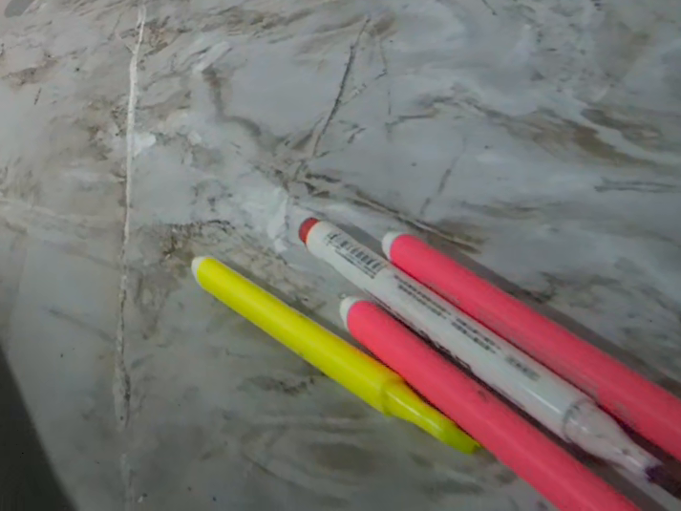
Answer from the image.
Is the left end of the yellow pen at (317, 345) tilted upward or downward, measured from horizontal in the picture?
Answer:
up
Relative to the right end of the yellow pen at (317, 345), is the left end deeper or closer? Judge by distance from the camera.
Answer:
deeper
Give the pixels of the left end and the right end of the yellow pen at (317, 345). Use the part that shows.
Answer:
(193, 264) and (476, 451)
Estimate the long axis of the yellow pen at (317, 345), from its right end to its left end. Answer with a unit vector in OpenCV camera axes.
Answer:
[-0.78, -0.33, 0.53]
